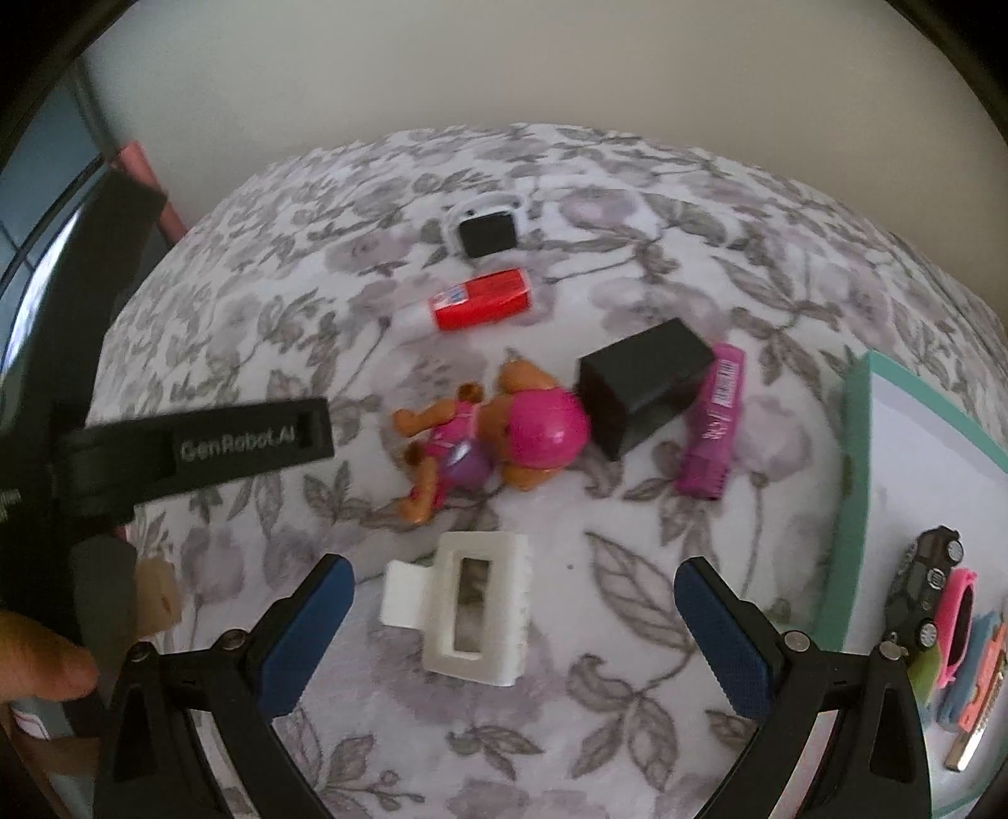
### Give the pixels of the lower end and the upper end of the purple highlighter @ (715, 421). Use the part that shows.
(693, 497) and (731, 345)

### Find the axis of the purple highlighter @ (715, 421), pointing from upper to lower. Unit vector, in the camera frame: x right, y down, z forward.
(-0.45, 0.82, -0.36)

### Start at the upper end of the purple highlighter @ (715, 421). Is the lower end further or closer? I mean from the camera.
Closer

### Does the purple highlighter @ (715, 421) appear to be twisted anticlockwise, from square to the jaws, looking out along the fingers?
No

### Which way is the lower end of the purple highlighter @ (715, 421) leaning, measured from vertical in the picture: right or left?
Left

